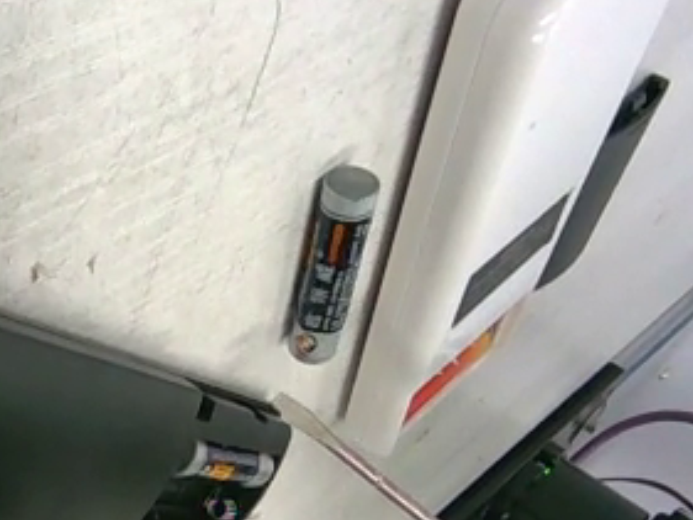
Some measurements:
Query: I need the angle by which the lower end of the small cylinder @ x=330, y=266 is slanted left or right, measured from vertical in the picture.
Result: Left by 14°.
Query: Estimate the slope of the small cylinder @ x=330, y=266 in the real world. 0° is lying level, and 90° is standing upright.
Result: 0°.
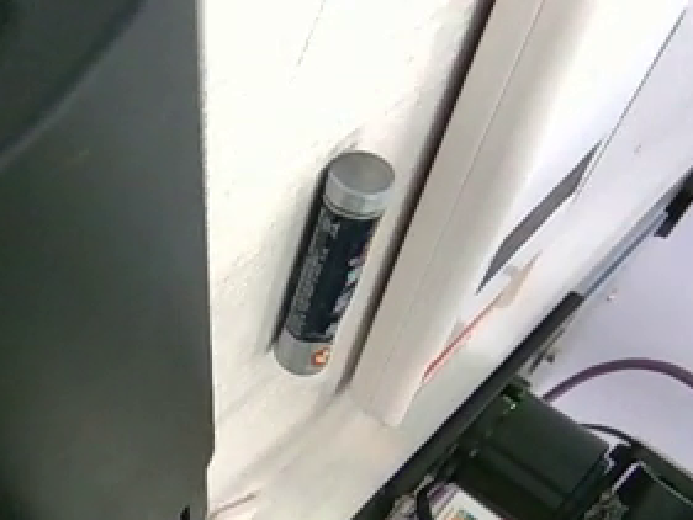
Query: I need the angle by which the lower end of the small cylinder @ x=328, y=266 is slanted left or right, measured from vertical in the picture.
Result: Left by 17°.
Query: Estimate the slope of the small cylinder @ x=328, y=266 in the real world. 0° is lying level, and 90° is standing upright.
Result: 2°.
